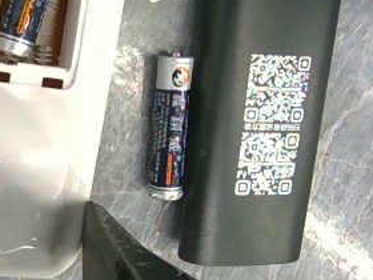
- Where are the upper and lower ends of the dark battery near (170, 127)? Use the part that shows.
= (174, 53) and (164, 200)
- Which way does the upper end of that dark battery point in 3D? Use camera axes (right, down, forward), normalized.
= [0.07, -0.98, -0.16]
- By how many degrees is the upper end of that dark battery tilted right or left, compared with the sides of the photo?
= 4° right.
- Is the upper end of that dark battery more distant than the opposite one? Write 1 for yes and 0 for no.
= 0
